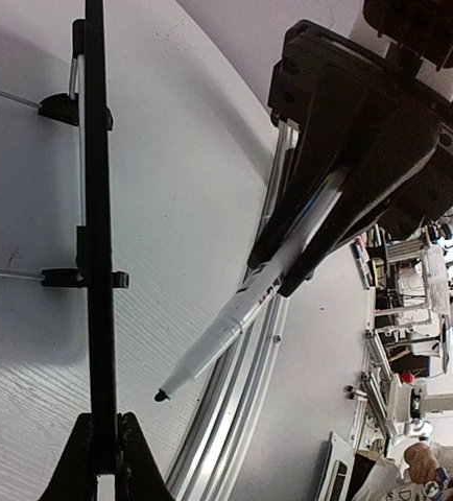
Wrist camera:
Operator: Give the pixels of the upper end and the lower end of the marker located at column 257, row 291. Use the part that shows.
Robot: column 344, row 169 and column 157, row 401
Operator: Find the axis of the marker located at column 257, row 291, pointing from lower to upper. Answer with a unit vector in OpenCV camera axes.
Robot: (0.60, -0.65, 0.46)
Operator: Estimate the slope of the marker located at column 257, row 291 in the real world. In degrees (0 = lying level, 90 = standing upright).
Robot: 21°
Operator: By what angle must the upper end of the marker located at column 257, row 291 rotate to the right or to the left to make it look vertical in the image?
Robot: turn it to the left by 39°
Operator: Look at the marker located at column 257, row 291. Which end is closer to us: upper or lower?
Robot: the lower end
